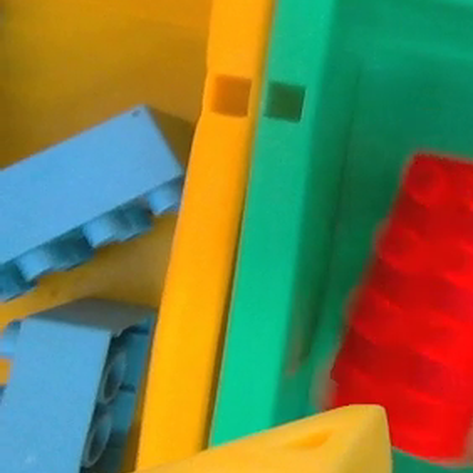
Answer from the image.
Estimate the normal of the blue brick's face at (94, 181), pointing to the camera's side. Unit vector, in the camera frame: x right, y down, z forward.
[-0.20, 0.00, -0.98]

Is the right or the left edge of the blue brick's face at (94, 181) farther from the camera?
left

